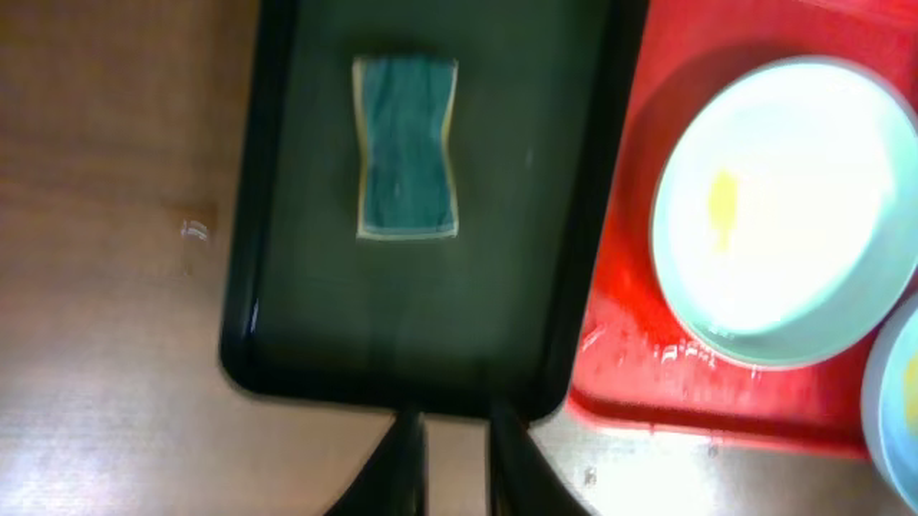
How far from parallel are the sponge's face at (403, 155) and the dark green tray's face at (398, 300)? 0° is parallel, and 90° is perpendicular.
1 degree

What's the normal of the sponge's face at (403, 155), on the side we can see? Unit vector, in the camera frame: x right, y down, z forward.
[0.12, 0.13, -0.98]

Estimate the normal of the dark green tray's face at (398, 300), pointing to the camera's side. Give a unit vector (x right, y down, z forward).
[0.13, 0.14, -0.98]

